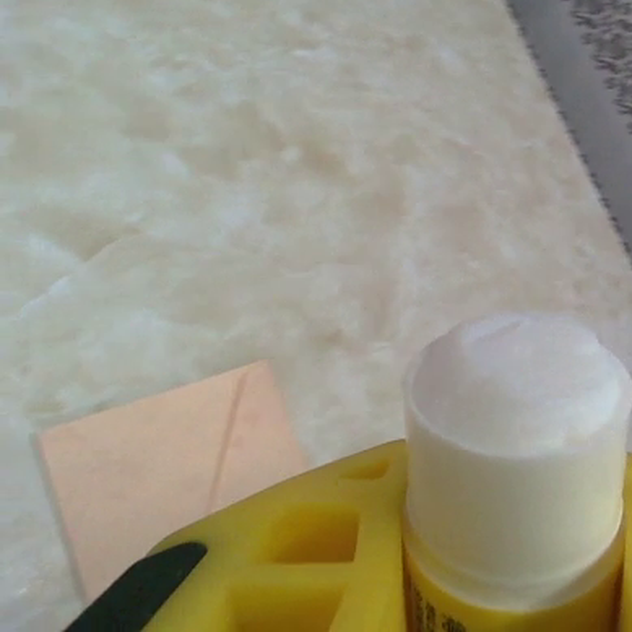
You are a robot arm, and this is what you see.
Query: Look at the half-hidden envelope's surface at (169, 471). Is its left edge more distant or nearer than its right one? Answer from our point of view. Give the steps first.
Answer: Normal (right, down, forward): (0.47, -0.32, -0.82)
Result: nearer
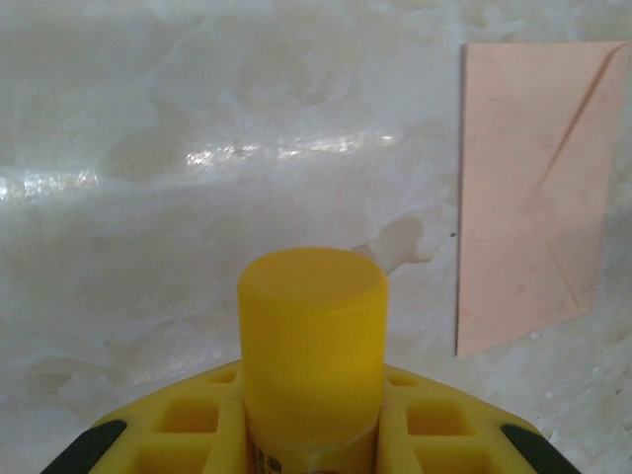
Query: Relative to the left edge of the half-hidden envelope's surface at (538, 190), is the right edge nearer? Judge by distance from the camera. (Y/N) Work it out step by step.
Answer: Normal (right, down, forward): (0.39, 0.22, -0.90)
Result: N
